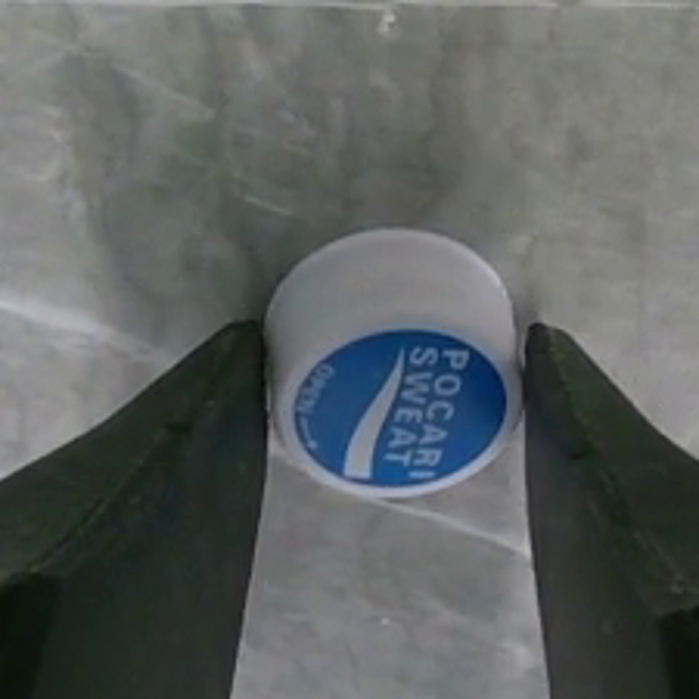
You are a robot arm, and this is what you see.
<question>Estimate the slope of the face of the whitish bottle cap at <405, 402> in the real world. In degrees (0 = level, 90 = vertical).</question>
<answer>4°</answer>
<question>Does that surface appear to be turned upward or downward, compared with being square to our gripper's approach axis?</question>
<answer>up</answer>
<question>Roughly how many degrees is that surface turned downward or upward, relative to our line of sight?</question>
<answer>39° down</answer>
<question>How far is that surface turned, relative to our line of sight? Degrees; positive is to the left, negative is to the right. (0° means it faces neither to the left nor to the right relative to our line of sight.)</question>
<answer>-7</answer>
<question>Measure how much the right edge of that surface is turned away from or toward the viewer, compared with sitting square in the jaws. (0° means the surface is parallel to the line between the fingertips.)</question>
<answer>7° away</answer>
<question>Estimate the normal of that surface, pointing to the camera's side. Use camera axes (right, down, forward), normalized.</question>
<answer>[0.06, 0.59, -0.80]</answer>
